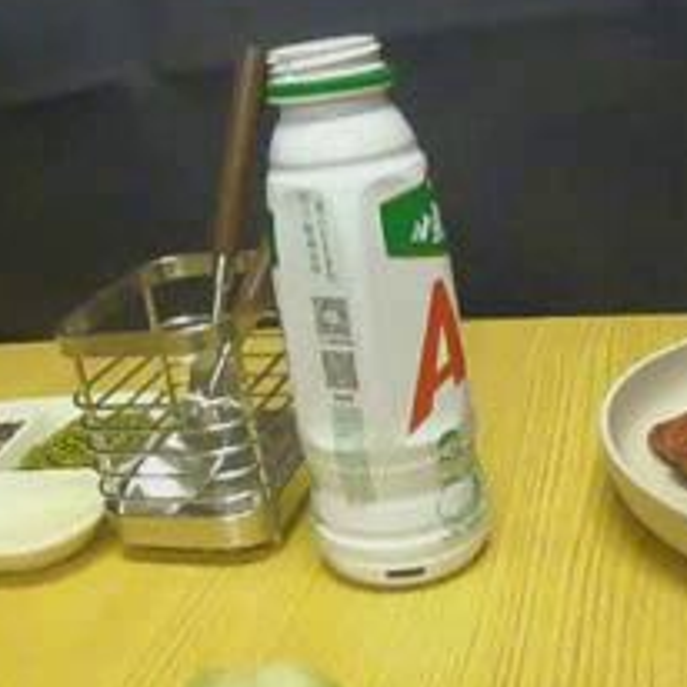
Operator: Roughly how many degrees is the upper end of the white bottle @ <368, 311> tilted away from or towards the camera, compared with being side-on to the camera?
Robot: towards the camera by 12°
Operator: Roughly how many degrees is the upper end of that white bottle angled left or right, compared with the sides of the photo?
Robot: left by 11°
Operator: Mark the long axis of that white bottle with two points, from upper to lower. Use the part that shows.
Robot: <310, 40> and <416, 583>
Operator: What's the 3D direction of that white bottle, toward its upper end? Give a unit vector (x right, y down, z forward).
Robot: x=-0.16, y=-0.96, z=-0.22
